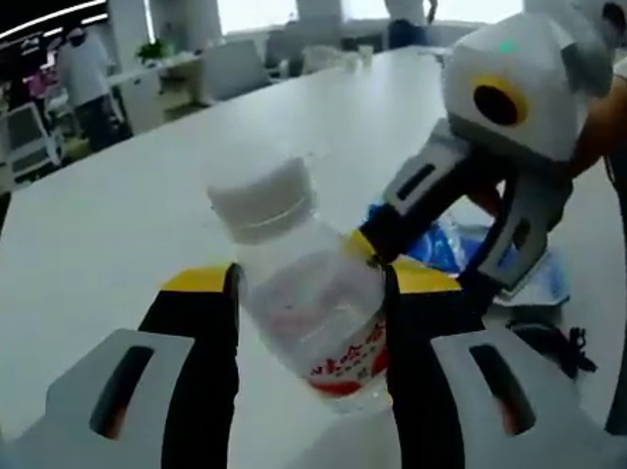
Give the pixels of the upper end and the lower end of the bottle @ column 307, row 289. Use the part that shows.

column 251, row 160 and column 369, row 411

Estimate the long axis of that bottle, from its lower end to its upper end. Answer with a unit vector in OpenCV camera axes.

(-0.36, -0.89, -0.29)

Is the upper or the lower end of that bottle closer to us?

Upper.

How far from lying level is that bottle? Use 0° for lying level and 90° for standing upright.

61°.

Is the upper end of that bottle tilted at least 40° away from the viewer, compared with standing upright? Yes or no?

No.

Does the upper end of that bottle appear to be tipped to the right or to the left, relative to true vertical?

Left.

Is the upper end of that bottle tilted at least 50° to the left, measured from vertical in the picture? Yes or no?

No.

